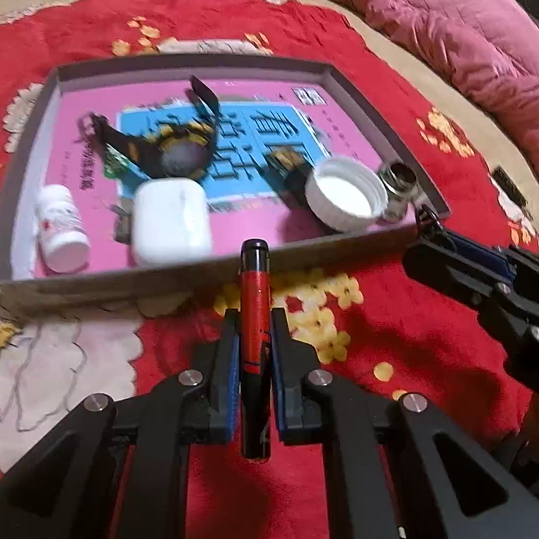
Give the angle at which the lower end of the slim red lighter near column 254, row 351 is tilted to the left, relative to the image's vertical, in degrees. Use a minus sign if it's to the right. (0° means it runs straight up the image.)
-1
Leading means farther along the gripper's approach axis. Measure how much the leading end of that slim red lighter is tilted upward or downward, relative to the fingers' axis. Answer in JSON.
{"direction": "up", "degrees": 56}
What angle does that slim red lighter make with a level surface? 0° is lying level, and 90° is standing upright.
12°
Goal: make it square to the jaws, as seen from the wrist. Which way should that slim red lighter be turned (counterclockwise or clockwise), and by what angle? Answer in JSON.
{"turn": "CW", "degrees": 1}
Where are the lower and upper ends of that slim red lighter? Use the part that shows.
column 256, row 461 and column 252, row 239
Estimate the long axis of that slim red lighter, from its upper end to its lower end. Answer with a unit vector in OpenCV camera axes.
x=0.03, y=0.97, z=-0.23
